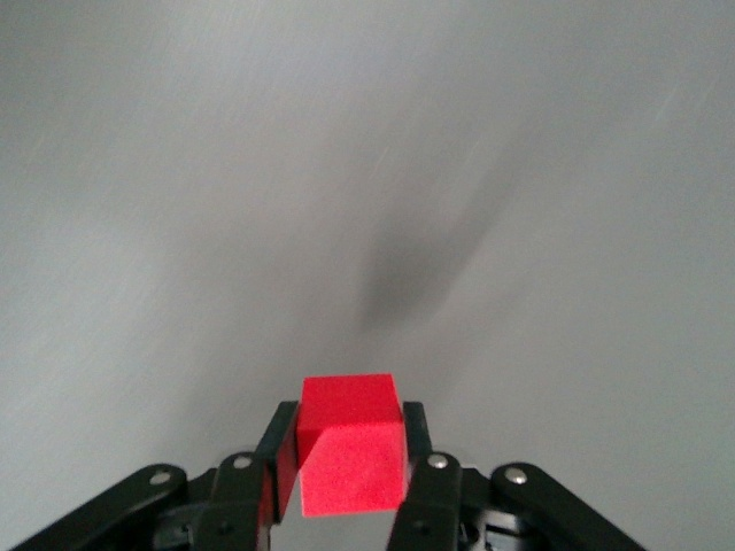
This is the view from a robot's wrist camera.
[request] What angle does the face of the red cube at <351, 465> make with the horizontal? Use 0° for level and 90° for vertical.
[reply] 11 degrees
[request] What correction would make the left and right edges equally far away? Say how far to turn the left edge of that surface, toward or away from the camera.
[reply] turn it 3 degrees away from the camera
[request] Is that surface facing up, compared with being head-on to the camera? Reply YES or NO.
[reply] NO
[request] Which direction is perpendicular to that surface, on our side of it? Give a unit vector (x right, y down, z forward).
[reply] (0.07, 0.14, -0.99)
